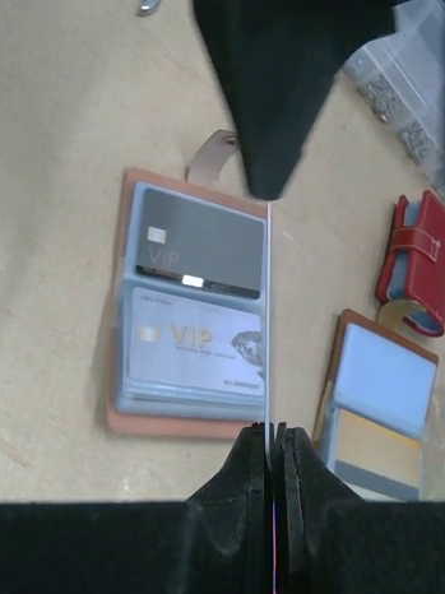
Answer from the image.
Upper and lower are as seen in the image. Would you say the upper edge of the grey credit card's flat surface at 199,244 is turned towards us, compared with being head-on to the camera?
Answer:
no
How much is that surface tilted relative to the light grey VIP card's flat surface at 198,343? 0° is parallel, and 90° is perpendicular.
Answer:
11 degrees
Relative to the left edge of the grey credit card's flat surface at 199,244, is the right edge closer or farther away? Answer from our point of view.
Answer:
farther away
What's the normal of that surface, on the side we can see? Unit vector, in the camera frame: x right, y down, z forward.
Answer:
(0.50, -0.20, -0.85)
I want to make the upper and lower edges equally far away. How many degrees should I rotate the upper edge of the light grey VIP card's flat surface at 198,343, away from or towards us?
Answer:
turn it towards us by 21 degrees
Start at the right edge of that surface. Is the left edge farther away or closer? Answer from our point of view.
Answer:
closer
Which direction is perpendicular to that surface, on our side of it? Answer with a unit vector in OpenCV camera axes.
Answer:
(0.50, -0.38, -0.78)
